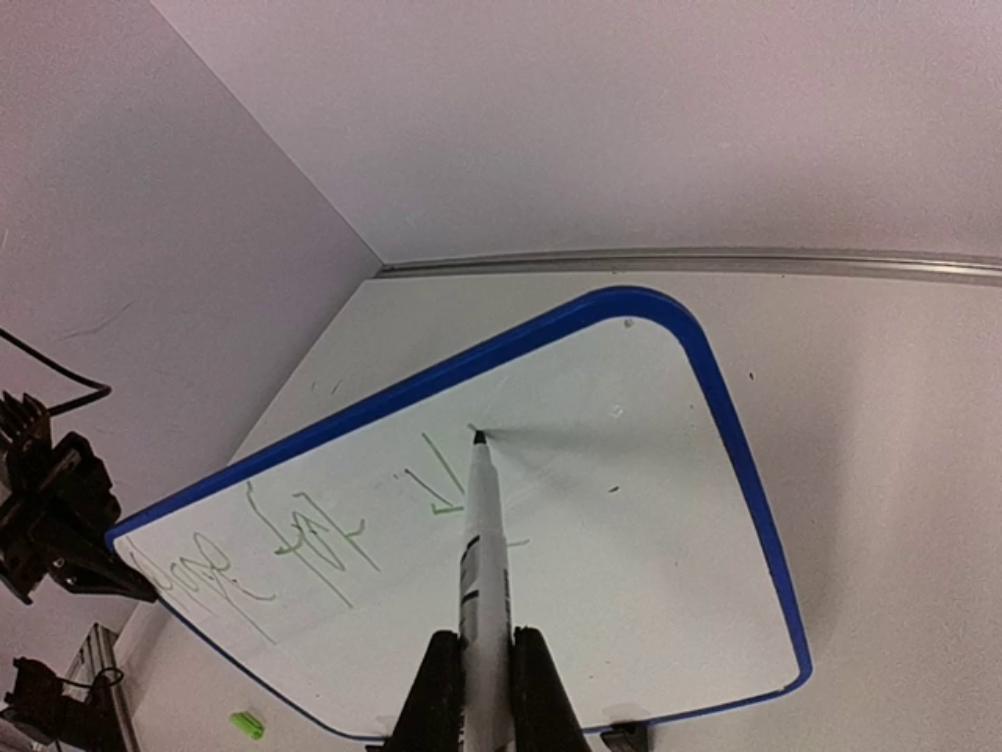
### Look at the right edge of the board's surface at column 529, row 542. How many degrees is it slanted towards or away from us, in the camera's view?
11 deg towards

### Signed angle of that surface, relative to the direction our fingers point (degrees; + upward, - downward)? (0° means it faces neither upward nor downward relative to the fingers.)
-5

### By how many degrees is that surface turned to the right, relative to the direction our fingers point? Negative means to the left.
-11

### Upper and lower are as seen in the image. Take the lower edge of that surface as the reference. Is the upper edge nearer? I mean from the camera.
yes

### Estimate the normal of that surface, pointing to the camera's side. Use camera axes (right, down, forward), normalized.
[-0.17, 0.51, -0.84]

